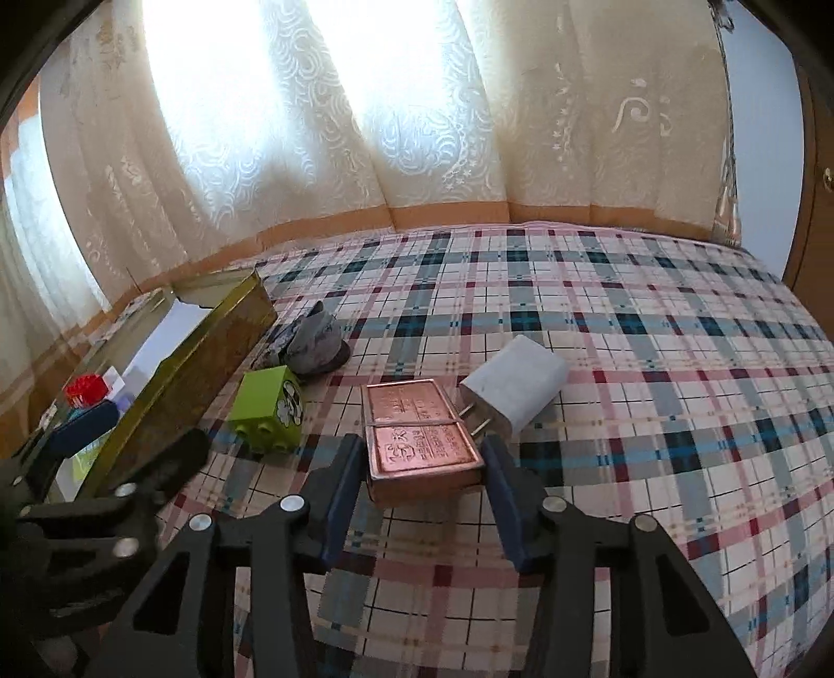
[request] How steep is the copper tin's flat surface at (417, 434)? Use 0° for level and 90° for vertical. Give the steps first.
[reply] Normal (right, down, forward): [-0.05, -0.89, -0.45]
Up: [-0.17, -0.76, -0.63]
Result: 15 deg
